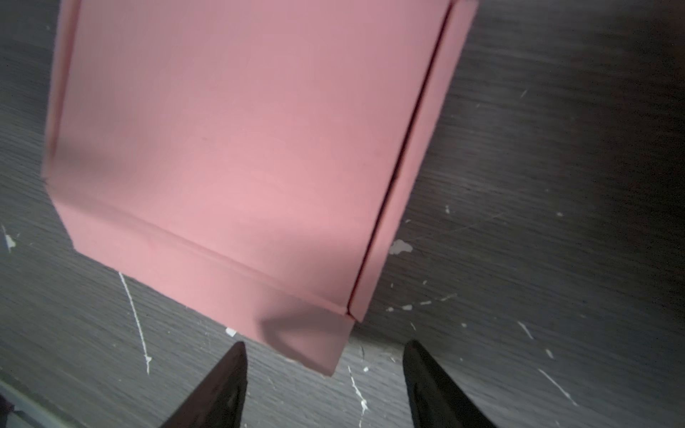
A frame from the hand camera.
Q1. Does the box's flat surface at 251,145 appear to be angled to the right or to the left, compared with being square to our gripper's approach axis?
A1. to the left

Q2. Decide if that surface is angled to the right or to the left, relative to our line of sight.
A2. to the left

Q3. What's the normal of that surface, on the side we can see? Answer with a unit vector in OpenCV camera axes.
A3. (-0.14, 0.08, -0.99)

